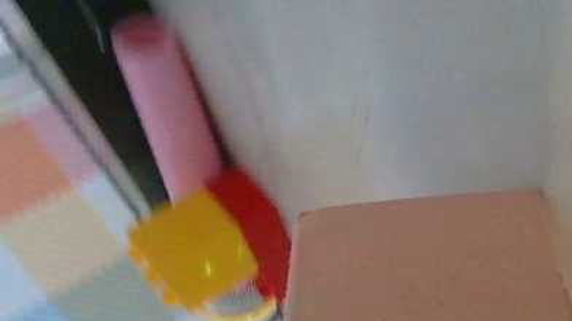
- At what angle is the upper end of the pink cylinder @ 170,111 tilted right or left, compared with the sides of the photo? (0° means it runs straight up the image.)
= 21 deg left
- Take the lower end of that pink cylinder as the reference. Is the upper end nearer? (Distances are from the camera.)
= Yes
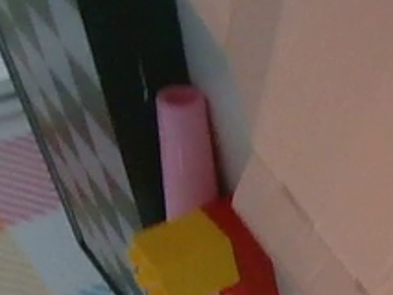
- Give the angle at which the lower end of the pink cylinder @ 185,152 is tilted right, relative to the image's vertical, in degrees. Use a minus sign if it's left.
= 5
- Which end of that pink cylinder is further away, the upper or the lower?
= Lower
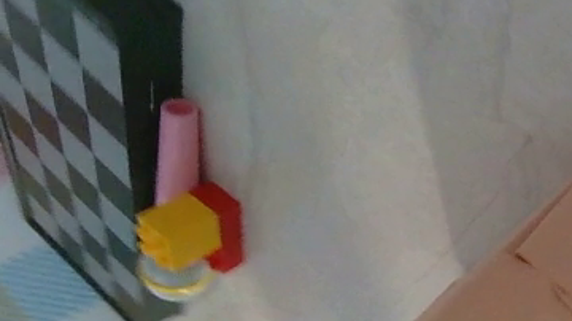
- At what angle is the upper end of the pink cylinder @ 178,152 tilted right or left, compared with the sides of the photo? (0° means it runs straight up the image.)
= 5 deg right
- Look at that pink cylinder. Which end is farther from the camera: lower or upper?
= Lower
